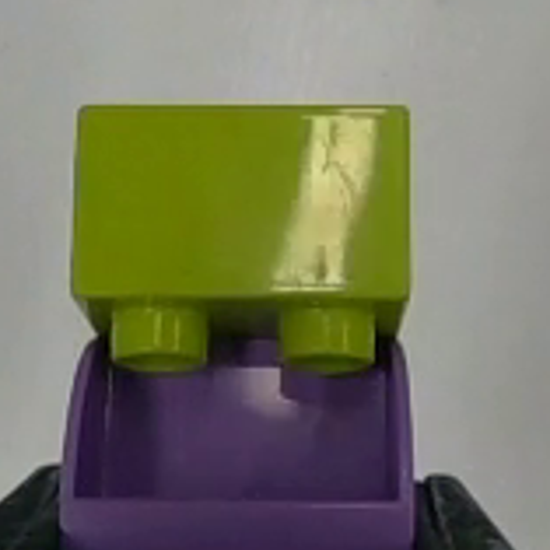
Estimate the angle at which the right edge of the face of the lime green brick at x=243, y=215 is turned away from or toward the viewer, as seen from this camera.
Toward by 1 deg.

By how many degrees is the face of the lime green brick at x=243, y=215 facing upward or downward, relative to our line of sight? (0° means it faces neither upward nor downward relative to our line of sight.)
Up by 18 deg.

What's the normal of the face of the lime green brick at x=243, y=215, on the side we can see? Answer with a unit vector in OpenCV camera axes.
(0.00, -0.26, -0.96)

